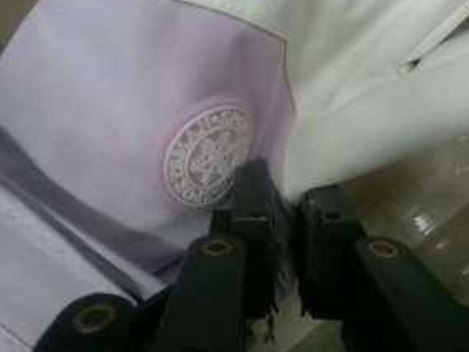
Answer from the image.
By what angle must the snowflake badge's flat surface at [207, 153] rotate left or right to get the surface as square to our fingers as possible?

Turn it 27 degrees left.

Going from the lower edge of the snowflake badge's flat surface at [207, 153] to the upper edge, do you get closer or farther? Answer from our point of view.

Closer.

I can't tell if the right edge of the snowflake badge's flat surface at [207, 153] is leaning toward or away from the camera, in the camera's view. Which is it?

Away from the camera.

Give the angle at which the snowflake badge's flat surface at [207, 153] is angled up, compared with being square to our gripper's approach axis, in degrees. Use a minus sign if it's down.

-12

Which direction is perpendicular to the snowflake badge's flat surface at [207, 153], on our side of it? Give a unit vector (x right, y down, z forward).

[0.43, 0.45, -0.78]

